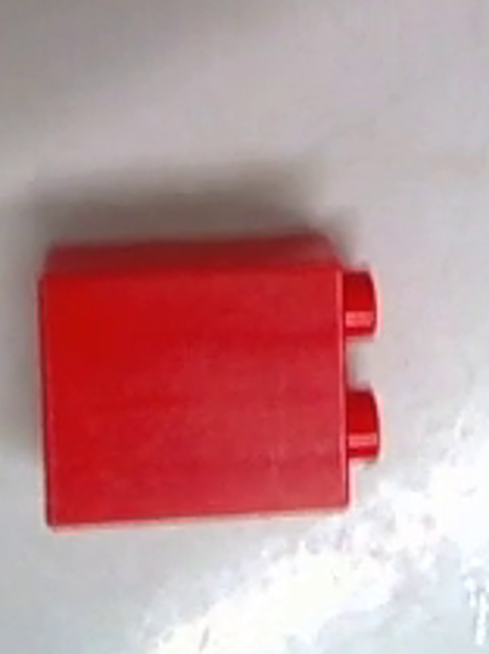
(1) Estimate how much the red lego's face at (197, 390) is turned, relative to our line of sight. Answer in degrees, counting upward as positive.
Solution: -21
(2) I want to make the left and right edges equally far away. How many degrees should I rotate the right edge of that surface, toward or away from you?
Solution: turn it toward me by 2°
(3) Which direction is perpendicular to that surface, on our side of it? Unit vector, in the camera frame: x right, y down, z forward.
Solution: [0.07, 0.31, -0.95]
